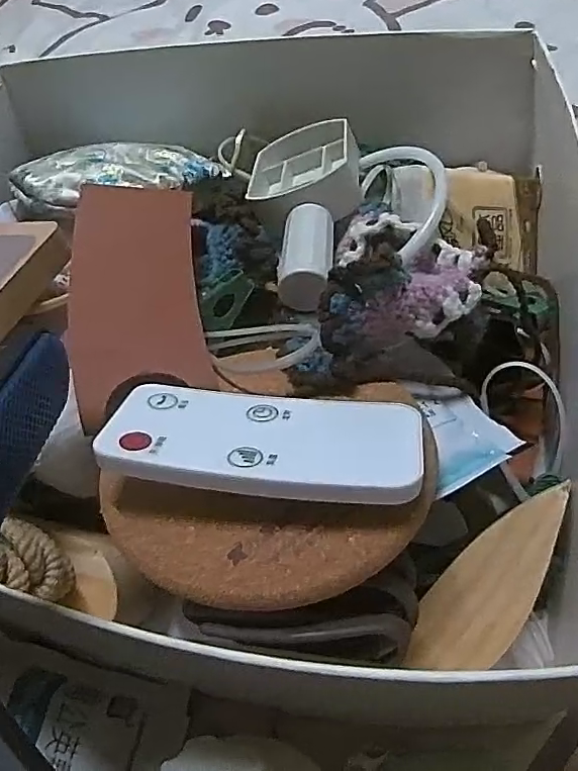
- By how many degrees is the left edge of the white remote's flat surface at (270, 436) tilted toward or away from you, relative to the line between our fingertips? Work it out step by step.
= Normal (right, down, forward): (-0.03, -0.85, -0.52)
Line between the fingertips: (1.00, 0.02, -0.07)
Result: 0°
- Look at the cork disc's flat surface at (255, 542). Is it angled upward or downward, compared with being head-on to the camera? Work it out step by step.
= Normal (right, down, forward): (-0.15, -0.62, -0.77)
Result: upward
